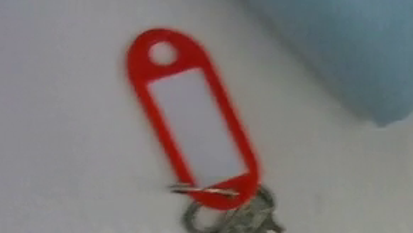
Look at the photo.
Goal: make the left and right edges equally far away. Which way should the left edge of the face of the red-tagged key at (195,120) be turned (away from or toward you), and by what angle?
turn it 5 degrees toward me
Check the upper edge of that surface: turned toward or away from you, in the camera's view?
away
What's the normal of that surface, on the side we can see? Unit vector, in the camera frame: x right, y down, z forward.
[-0.07, -0.17, -0.98]
